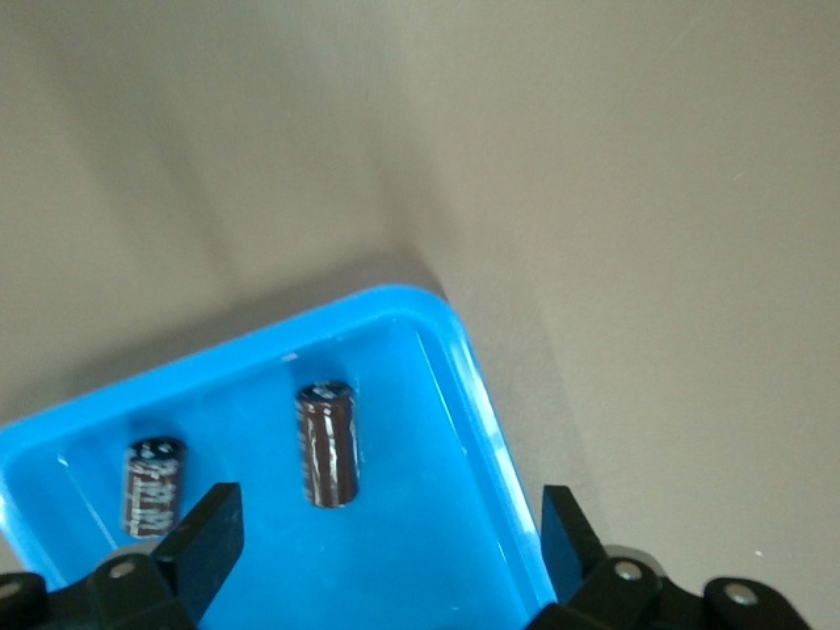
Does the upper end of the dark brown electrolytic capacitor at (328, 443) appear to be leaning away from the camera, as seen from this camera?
nope
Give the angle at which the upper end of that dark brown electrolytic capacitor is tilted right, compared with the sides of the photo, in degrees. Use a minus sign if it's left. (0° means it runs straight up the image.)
-6
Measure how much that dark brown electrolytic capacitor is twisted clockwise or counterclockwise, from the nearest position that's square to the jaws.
counterclockwise by 2°
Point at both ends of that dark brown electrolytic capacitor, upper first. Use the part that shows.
(322, 382) and (334, 507)
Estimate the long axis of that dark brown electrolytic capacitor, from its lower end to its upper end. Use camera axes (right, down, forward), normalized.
(-0.05, -0.98, -0.19)
